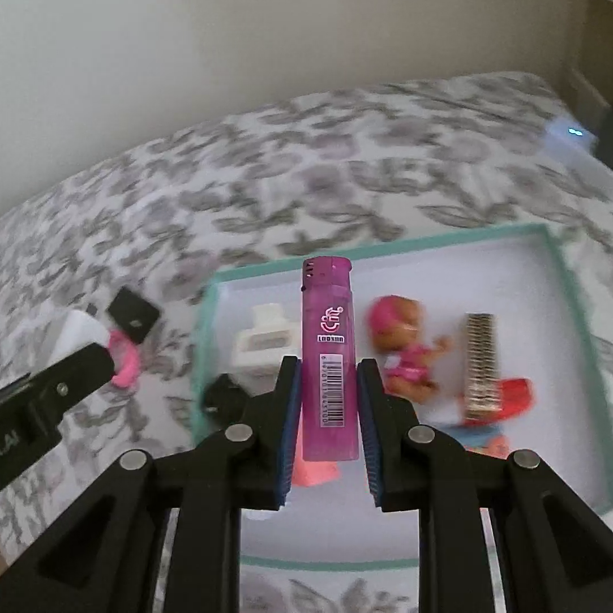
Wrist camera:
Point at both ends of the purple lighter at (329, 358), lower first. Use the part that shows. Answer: (331, 460) and (328, 256)
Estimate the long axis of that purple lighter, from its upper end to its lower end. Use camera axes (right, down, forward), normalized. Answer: (-0.01, 0.95, -0.30)
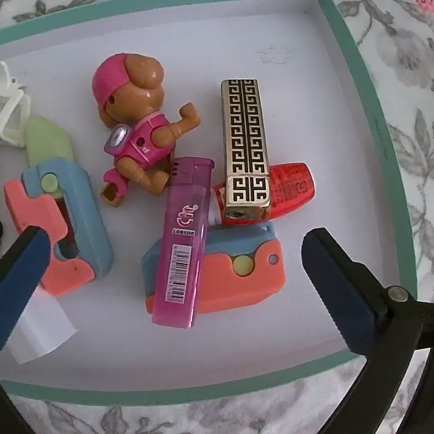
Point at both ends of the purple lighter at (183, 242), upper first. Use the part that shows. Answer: (193, 156) and (172, 326)
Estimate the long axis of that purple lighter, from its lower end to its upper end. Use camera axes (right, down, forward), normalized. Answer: (0.09, -0.99, 0.08)
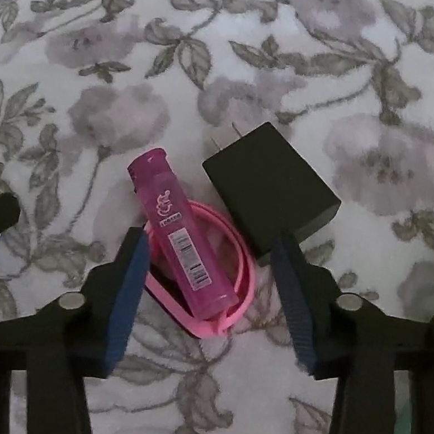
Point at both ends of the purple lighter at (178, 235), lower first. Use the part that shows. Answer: (218, 314) and (141, 154)
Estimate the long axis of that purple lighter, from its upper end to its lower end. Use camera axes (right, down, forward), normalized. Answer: (0.45, 0.84, -0.30)
